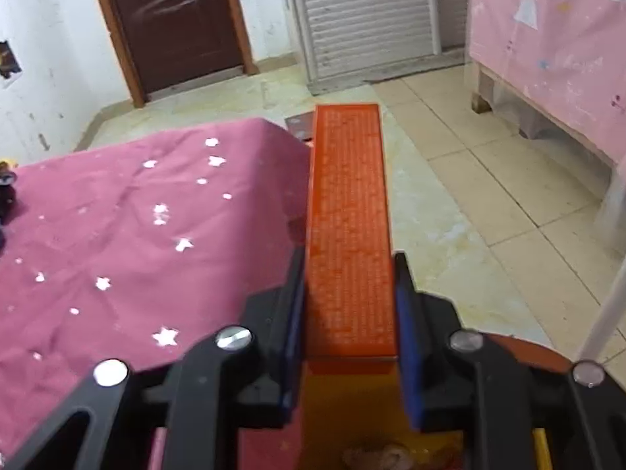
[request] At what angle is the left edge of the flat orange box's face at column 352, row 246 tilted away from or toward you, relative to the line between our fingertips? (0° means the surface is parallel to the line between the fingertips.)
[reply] 2° away
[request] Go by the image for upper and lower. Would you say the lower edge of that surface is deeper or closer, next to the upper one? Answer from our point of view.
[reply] closer
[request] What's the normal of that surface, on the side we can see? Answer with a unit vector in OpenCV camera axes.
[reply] (-0.10, -0.49, -0.87)
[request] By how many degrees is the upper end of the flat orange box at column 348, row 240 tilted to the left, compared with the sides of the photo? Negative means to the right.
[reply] 1
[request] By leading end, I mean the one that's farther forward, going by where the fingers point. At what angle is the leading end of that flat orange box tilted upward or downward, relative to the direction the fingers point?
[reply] 36° up
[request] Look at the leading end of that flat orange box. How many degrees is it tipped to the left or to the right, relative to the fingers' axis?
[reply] 1° left
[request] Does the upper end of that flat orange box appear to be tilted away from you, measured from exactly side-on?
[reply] yes
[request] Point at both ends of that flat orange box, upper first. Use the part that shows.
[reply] column 346, row 104 and column 351, row 375
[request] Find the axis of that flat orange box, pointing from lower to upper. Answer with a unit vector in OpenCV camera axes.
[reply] (0.03, -0.87, 0.49)
